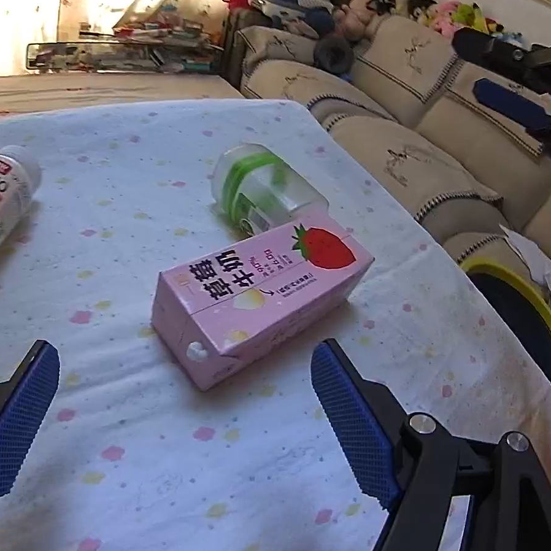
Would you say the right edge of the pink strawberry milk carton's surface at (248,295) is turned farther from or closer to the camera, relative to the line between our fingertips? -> Farther
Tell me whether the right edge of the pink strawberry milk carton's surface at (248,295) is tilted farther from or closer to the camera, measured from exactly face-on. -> Farther
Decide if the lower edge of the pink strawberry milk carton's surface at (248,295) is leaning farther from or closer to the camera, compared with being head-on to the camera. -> Closer
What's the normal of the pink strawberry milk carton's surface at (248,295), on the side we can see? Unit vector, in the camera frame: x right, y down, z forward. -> [0.34, -0.64, -0.69]
